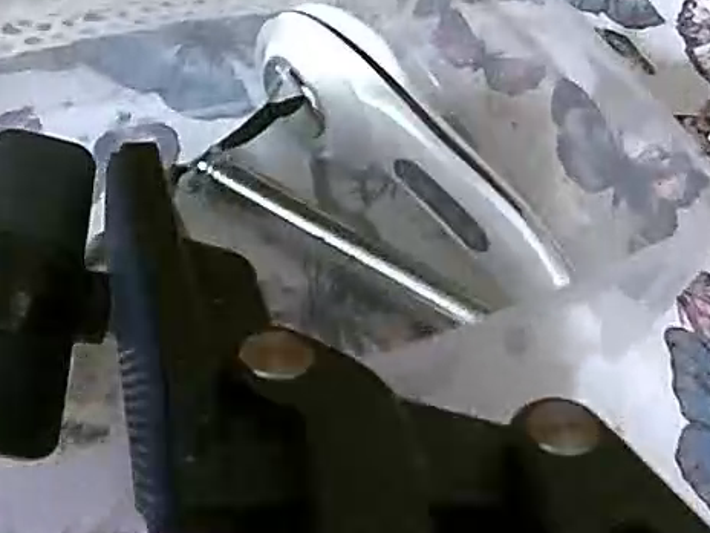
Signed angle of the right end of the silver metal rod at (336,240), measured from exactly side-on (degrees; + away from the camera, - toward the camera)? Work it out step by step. Ends: right (479,324); left (194,154)
Axis, left to right (right, down, forward): x=0.85, y=0.52, z=0.06
Result: 2
